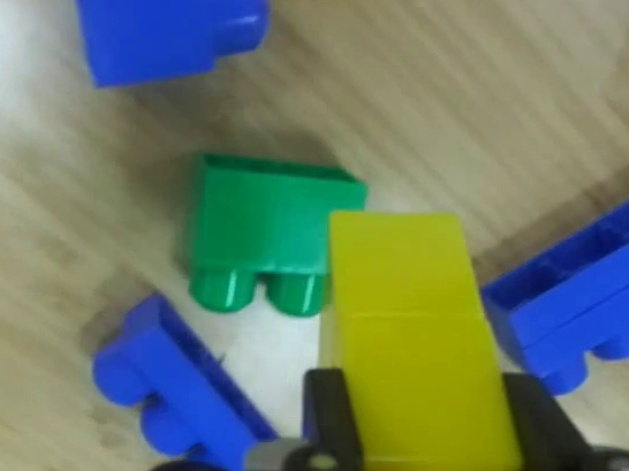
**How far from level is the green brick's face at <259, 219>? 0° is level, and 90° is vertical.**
7°

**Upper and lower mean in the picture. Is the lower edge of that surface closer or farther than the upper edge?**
Farther

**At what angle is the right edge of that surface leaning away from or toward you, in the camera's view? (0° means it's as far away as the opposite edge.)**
10° away

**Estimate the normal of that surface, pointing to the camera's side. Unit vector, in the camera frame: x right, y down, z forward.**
(0.24, 0.17, -0.96)

